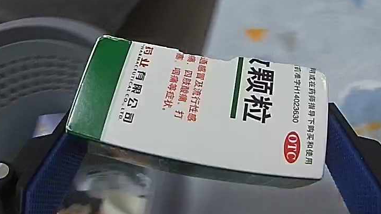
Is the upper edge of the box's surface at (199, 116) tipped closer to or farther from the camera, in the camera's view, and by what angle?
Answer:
Farther by 18 deg.
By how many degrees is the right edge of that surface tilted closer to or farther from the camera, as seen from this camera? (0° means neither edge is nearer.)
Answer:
Farther by 3 deg.
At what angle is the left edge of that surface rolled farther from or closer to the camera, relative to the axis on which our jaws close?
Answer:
Closer by 3 deg.
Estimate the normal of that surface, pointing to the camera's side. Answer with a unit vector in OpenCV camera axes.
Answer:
(0.03, -0.33, -0.94)
